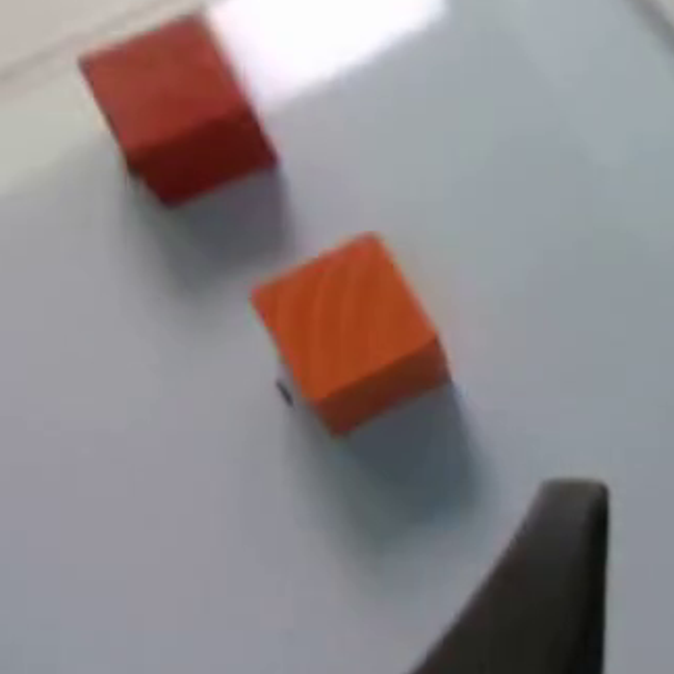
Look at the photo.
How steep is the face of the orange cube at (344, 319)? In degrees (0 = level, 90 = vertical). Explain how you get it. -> Normal (right, down, forward): [-0.13, -0.28, -0.95]
Up: [-0.12, -0.33, -0.94]
Result: 3 deg
